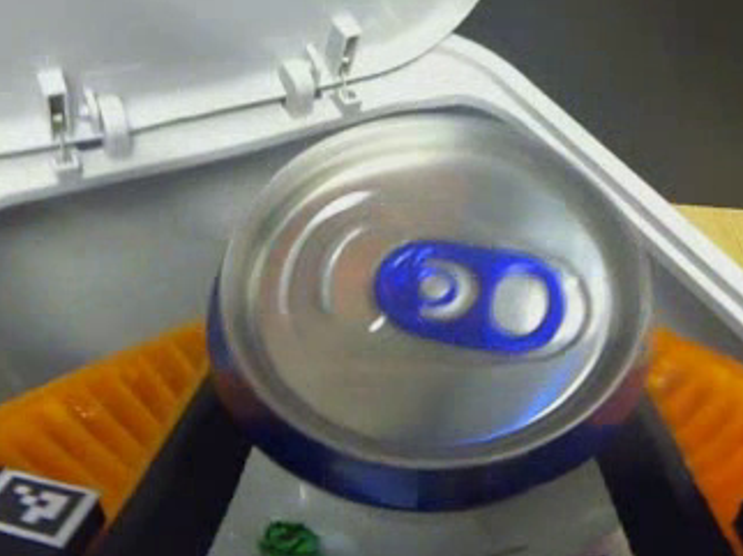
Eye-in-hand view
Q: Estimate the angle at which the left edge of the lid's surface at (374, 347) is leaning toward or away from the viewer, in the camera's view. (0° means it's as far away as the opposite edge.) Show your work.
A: Normal (right, down, forward): (0.00, -0.14, -0.99)
Result: 0°
